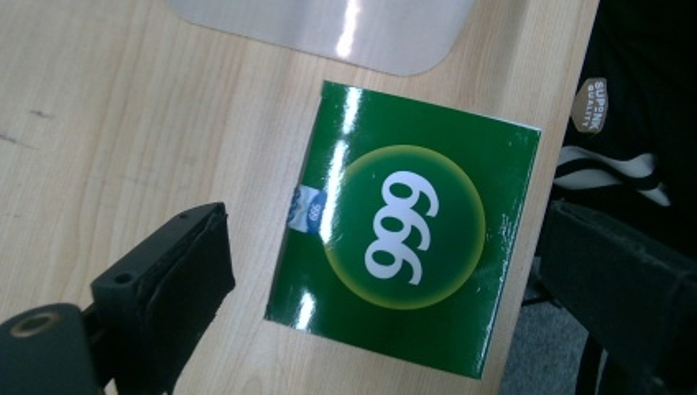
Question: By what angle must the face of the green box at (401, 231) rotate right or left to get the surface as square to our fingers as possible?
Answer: turn it right by 5°

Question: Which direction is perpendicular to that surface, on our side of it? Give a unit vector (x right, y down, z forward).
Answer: (-0.08, -0.04, -1.00)

